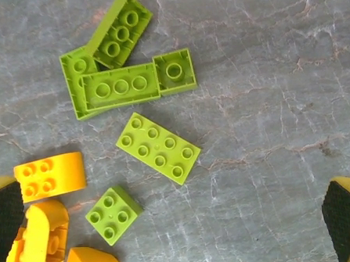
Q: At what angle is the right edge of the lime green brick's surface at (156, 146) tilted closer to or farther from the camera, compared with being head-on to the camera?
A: Closer by 12 degrees
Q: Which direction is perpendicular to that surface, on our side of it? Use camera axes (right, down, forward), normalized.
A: (-0.15, -0.06, -0.99)
